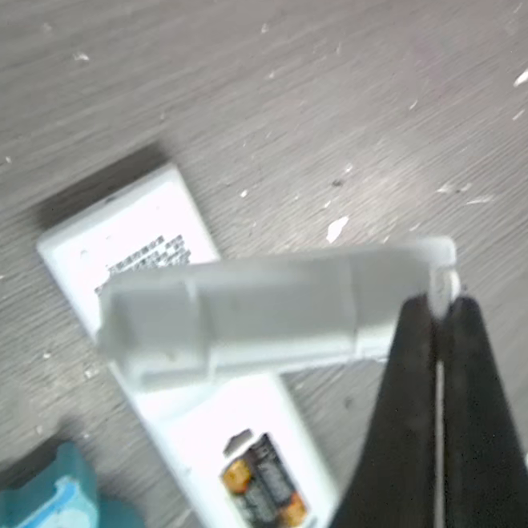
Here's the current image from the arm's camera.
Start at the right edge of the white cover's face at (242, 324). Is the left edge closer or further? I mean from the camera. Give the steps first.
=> Normal (right, down, forward): x=-0.13, y=0.63, z=-0.76
Result: further
